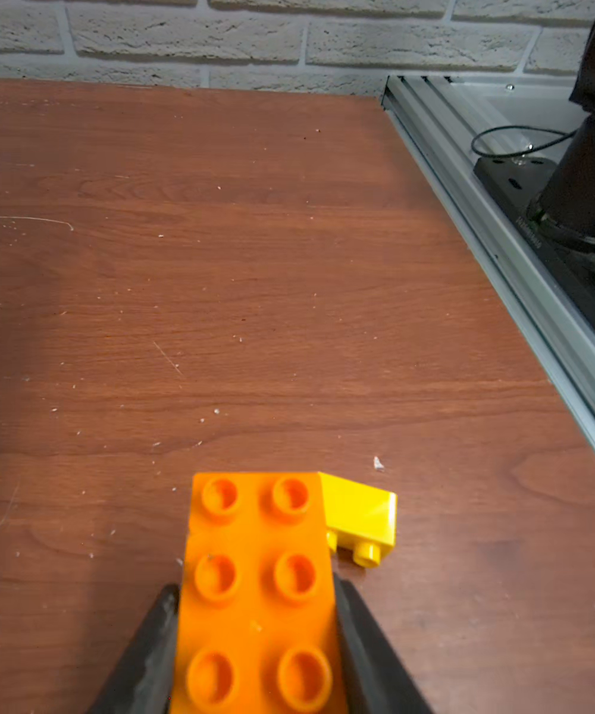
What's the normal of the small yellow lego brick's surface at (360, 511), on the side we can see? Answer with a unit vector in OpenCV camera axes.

(0.29, -0.57, -0.77)

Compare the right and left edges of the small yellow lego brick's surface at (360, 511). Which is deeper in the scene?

The right edge.

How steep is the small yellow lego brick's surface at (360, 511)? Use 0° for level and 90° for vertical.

10 degrees.

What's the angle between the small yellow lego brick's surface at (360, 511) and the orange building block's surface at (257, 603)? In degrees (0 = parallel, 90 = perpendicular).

18 degrees.

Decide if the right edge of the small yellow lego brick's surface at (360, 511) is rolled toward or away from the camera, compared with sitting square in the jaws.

Away from the camera.

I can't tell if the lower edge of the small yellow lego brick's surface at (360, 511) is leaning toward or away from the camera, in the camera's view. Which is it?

Toward the camera.

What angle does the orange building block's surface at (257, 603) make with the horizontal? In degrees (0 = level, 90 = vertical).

7 degrees.

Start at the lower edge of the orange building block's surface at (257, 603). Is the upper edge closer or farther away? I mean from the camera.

Farther away.

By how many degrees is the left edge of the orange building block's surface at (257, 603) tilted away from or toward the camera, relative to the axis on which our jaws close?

Away from the camera by 4 degrees.

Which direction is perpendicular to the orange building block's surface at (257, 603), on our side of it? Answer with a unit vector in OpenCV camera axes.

(0.00, -0.67, -0.74)

